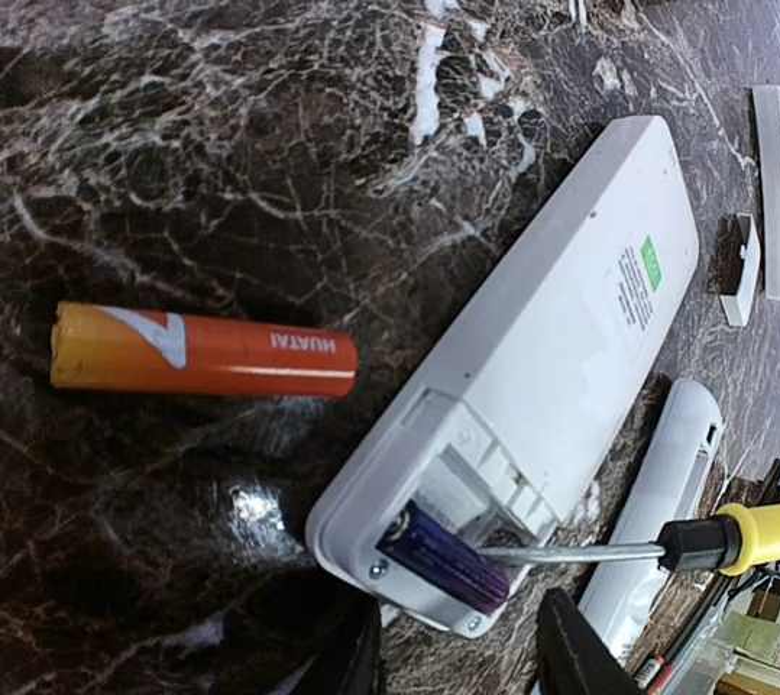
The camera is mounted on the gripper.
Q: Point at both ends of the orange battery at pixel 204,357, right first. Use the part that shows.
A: 356,371 and 51,341
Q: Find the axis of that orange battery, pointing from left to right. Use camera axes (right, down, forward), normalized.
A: (0.80, 0.10, 0.59)
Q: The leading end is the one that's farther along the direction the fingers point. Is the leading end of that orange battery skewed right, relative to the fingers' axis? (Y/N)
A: Y
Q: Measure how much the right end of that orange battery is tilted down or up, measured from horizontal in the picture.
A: 6° down
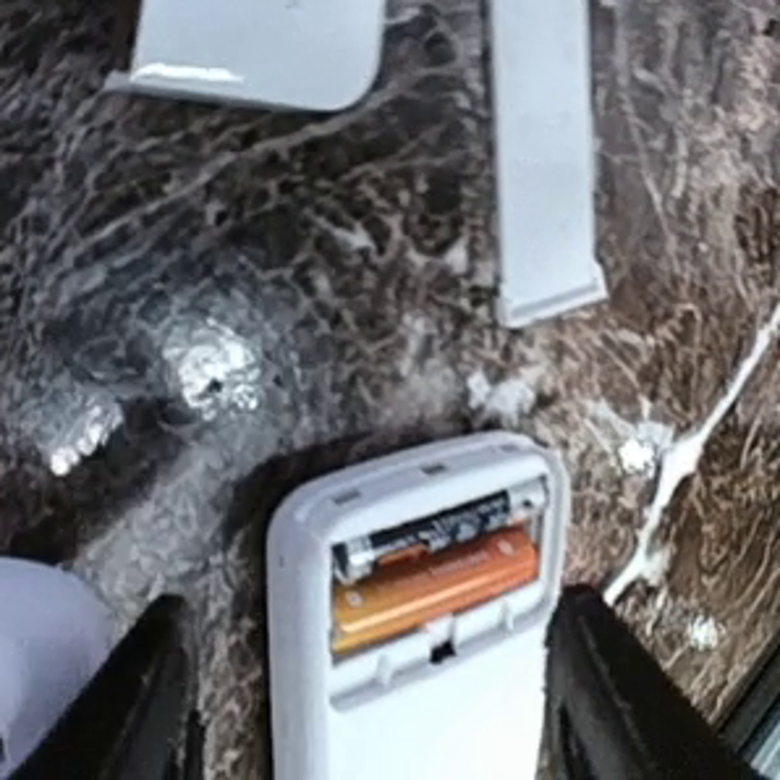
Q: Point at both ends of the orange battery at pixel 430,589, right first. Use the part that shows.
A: 536,548 and 323,626
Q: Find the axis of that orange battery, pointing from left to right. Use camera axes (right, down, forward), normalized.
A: (0.80, -0.16, 0.58)
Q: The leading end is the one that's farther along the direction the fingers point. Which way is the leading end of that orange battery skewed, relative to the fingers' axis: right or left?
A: Right
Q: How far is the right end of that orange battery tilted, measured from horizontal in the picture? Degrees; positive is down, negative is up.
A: -20
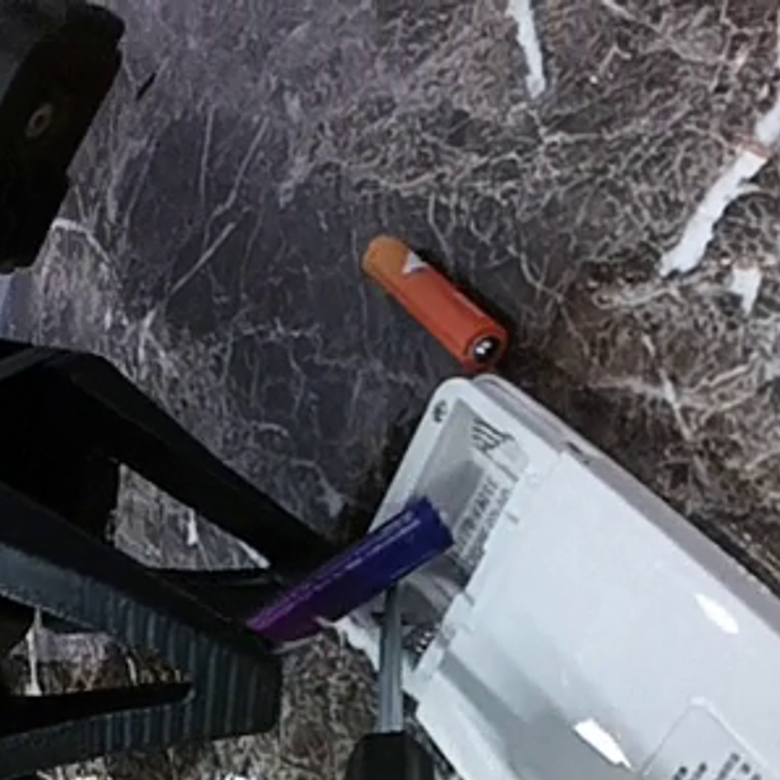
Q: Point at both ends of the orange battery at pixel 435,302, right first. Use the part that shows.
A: 501,358 and 368,247
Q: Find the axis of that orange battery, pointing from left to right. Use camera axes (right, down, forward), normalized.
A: (0.48, 0.51, -0.71)
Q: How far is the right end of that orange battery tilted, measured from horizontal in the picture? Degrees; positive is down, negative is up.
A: 40
